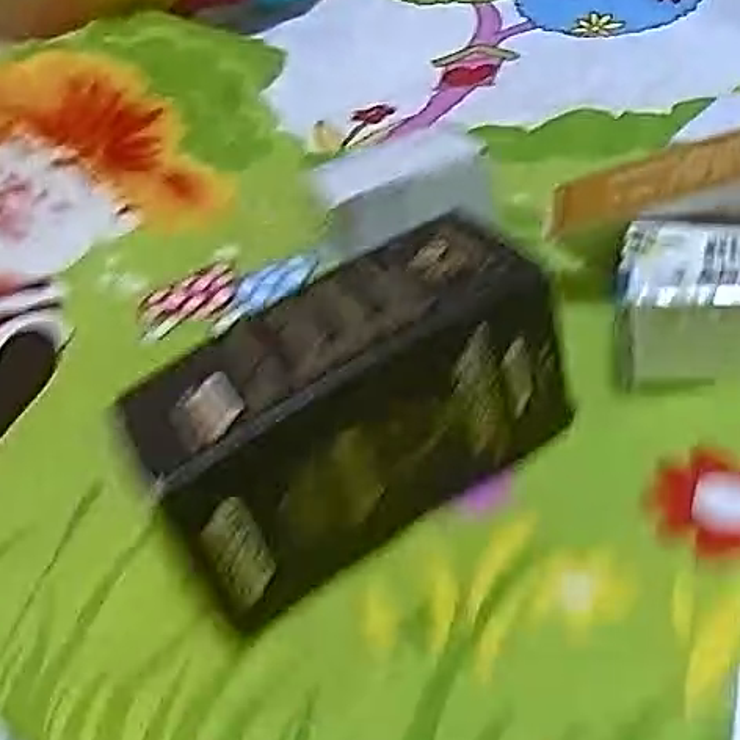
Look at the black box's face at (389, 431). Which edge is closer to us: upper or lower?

Upper

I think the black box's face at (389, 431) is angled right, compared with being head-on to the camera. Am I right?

Yes

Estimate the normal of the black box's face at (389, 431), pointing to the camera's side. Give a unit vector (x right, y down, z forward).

(0.41, 0.41, -0.82)

